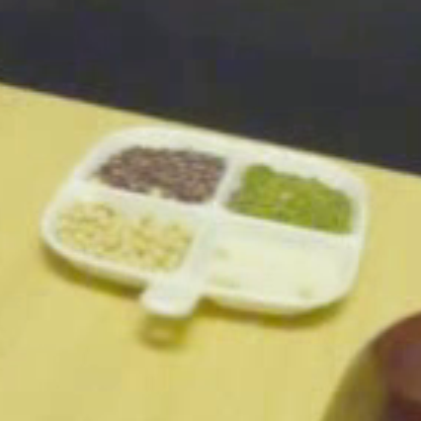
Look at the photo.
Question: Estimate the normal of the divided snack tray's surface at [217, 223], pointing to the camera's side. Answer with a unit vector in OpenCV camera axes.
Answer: [0.13, -0.85, -0.51]

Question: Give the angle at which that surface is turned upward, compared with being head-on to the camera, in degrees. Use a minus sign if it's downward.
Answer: 58

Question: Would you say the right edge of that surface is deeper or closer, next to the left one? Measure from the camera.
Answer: Deeper.

